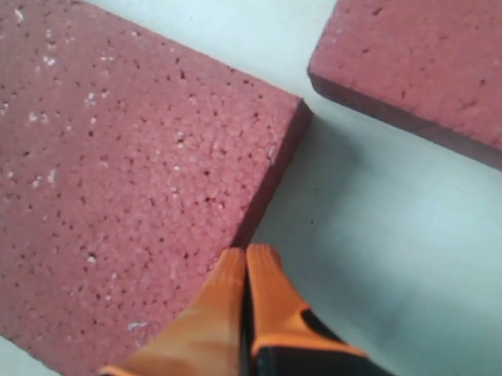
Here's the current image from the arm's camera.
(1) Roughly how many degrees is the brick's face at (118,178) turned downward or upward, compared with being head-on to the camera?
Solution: 4 degrees down.
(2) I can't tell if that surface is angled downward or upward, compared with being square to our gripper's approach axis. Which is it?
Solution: Up.
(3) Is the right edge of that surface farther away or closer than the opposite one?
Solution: Closer.
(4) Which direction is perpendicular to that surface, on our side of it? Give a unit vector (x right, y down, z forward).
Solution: (-0.22, 0.08, -0.97)
